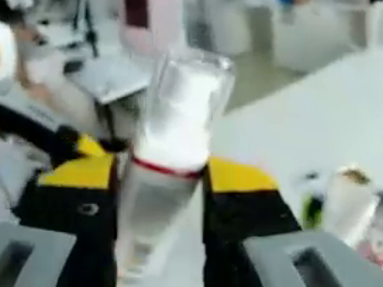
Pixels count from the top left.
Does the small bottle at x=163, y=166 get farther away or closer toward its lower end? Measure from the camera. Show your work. Ends: lower x=128, y=279; upper x=194, y=49
Axis, upper to lower (right, down, forward): [-0.24, 0.83, 0.50]
Result: farther away
